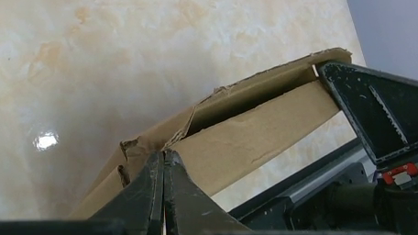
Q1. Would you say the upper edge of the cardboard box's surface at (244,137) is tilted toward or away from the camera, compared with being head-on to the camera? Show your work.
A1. Normal (right, down, forward): (0.64, -0.40, -0.66)
Result: Away.

